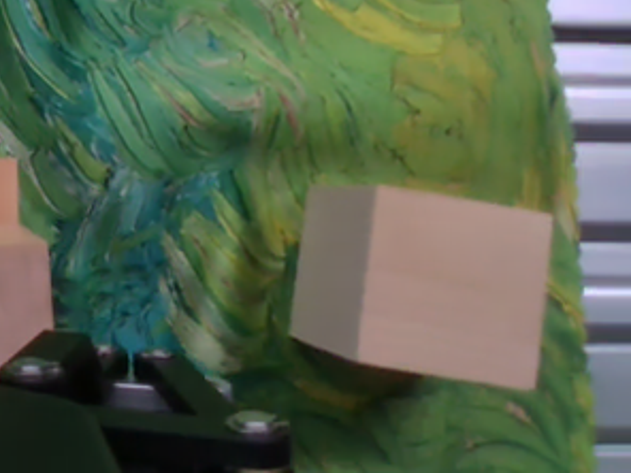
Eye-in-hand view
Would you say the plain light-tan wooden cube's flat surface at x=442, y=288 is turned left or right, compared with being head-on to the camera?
right
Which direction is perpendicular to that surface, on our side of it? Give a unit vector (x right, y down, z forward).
x=0.39, y=0.04, z=-0.92
